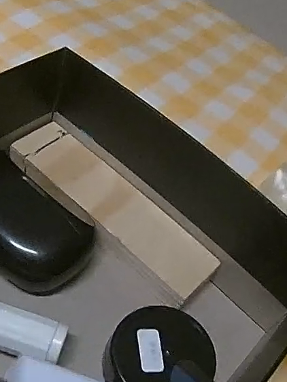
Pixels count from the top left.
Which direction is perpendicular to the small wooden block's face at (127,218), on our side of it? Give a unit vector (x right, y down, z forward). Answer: (0.27, -0.62, -0.74)
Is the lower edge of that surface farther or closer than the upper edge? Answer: Closer.
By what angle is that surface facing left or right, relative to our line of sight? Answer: 17 degrees right.
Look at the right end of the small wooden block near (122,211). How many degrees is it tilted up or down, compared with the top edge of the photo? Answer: 39 degrees down.
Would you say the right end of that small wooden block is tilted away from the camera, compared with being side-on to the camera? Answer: No.
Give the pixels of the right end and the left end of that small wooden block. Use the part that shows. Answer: (206,281) and (37,142)
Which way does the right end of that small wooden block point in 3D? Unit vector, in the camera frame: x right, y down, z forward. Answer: (0.76, 0.61, -0.24)
